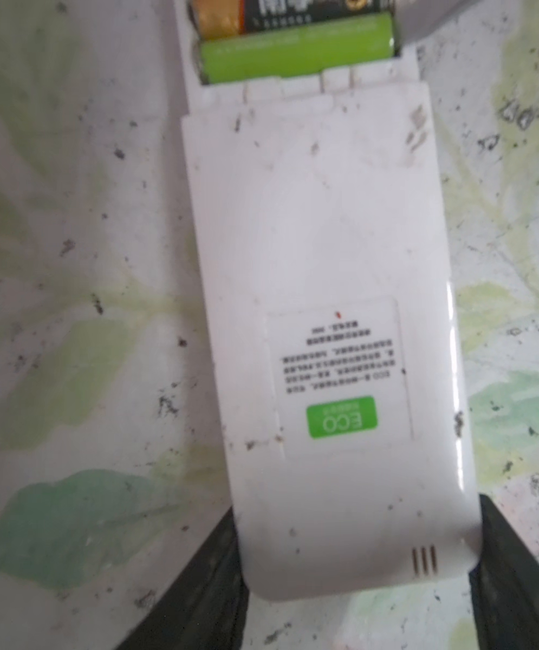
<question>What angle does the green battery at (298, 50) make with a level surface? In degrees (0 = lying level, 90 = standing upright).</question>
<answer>6 deg</answer>
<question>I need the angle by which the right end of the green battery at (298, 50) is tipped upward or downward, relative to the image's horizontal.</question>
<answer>up by 9 deg</answer>
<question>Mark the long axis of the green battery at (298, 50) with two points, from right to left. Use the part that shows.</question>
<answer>(394, 35) and (200, 66)</answer>
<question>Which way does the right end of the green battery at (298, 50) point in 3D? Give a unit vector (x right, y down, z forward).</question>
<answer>[0.96, -0.16, -0.23]</answer>
